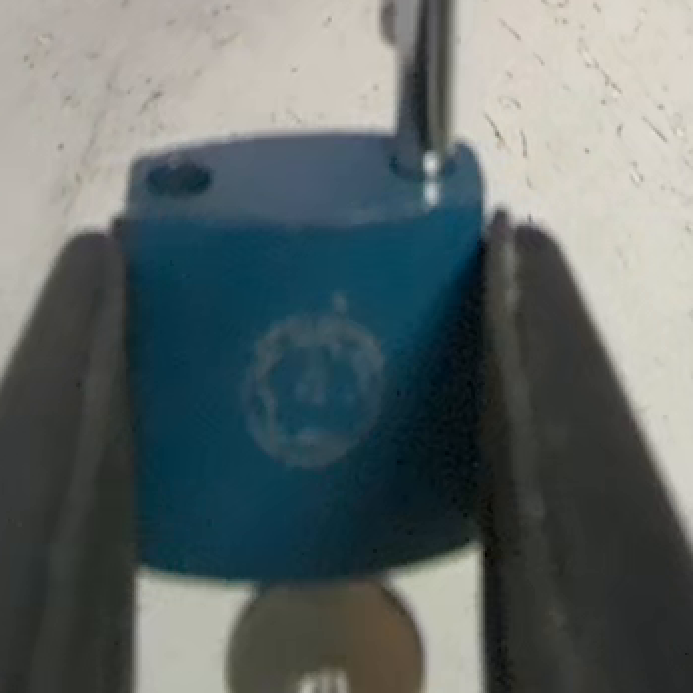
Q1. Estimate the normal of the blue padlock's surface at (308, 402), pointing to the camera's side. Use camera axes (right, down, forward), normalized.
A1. (0.03, 0.46, -0.89)

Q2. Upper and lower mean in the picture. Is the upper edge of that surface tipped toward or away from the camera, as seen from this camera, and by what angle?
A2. 29° toward.

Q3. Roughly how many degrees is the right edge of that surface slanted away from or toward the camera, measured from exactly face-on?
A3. 1° away.

